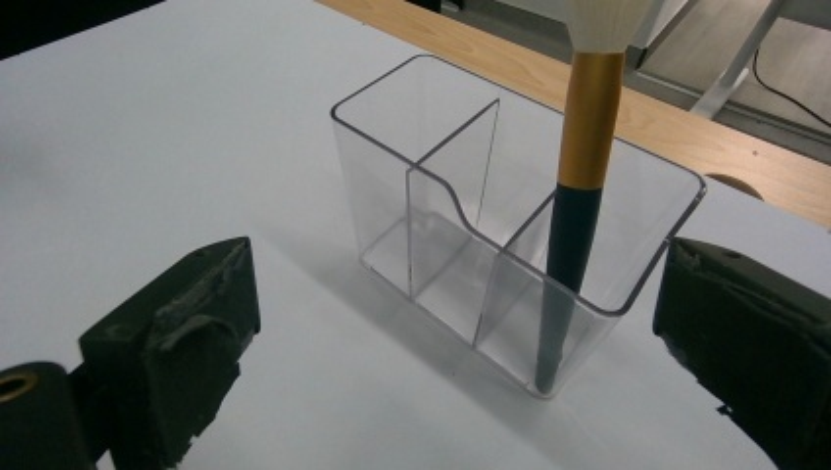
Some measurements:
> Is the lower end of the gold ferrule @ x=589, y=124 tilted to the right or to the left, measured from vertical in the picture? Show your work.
Ends: lower x=579, y=189; upper x=600, y=53
Result: to the left
